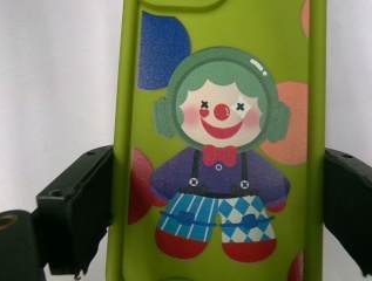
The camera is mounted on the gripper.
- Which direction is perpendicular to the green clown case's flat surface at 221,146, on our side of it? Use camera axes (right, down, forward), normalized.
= x=-0.04, y=-0.08, z=-1.00
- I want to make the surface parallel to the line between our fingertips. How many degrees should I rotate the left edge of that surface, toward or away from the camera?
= turn it 2° toward the camera
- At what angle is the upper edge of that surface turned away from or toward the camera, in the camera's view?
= 3° away
